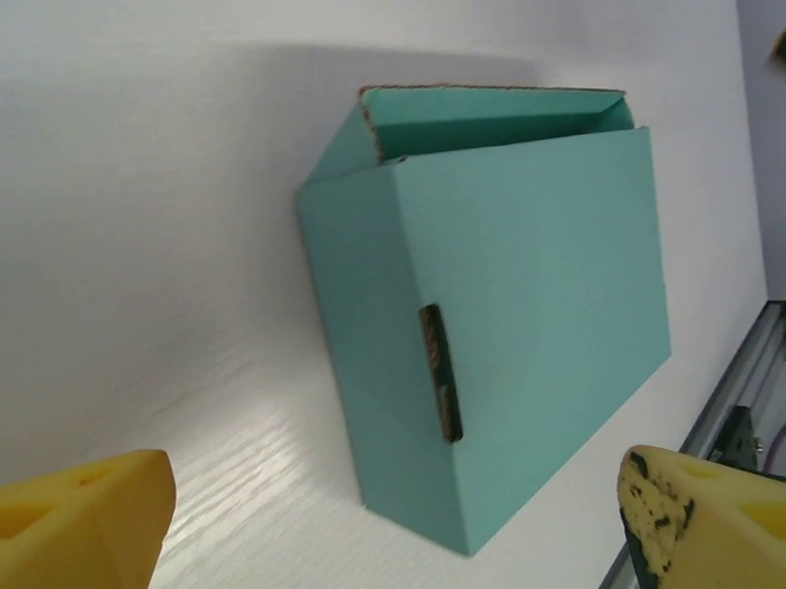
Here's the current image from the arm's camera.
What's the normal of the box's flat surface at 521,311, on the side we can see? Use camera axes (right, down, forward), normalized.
[0.65, -0.01, -0.76]

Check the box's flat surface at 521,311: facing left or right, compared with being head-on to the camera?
right

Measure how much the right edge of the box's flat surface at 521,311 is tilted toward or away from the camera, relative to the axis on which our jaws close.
41 deg away from the camera

